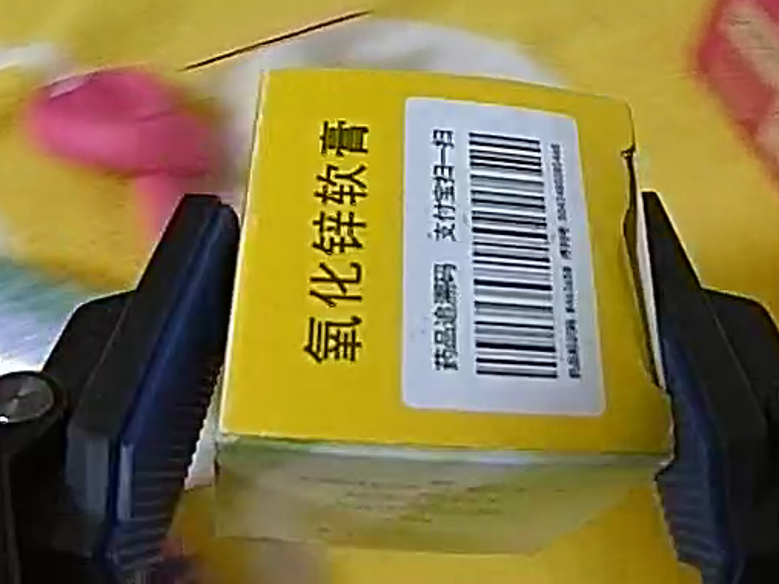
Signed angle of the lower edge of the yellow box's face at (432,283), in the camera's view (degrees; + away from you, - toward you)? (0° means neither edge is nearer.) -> -27
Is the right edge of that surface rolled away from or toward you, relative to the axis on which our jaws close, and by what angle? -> Away by 9 degrees
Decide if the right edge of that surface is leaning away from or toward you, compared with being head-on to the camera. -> Away
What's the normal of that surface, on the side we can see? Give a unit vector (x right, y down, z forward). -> [0.14, -0.44, -0.89]
